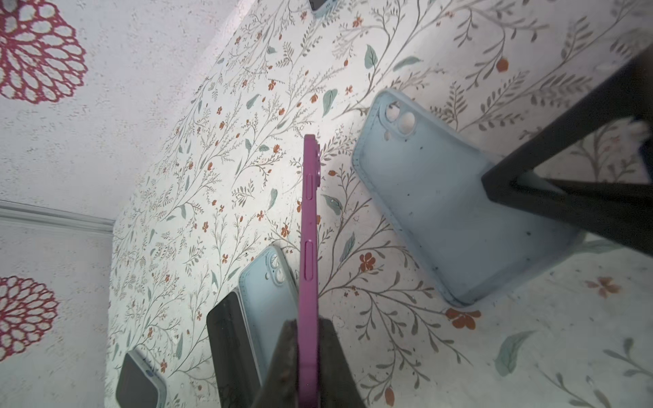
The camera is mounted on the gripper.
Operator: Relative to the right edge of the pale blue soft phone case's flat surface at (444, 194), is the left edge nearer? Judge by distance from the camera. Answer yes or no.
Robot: no
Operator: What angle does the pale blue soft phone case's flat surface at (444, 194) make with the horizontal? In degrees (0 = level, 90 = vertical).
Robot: 8 degrees
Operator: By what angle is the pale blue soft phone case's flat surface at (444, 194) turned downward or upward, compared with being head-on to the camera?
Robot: 9 degrees upward
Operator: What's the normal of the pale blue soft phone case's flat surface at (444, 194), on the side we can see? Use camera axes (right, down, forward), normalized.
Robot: (-0.59, -0.12, -0.80)
